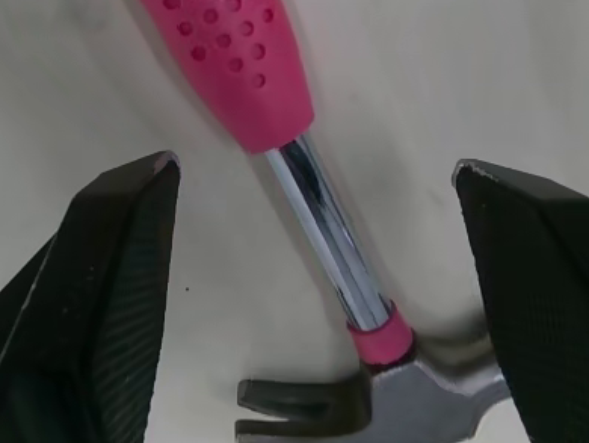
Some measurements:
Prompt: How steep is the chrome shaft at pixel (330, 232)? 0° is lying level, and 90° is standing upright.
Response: 4 degrees

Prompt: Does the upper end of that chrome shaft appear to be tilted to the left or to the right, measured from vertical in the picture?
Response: to the left

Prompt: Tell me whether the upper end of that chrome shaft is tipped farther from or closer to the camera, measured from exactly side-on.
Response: closer to the camera

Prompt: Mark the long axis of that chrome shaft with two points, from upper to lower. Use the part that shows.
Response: (286, 142) and (376, 328)

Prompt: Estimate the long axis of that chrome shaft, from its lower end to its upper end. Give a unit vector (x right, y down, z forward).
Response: (-0.42, -0.82, -0.39)

